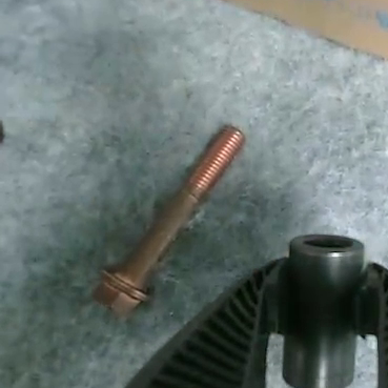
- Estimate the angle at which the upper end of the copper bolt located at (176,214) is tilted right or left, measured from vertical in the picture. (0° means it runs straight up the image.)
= 36° right
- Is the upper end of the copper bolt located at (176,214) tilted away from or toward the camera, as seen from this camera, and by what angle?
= 4° away
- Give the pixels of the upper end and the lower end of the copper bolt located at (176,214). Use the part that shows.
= (238,130) and (106,309)
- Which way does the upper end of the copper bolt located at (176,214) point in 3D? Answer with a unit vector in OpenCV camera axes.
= [0.57, -0.82, 0.11]
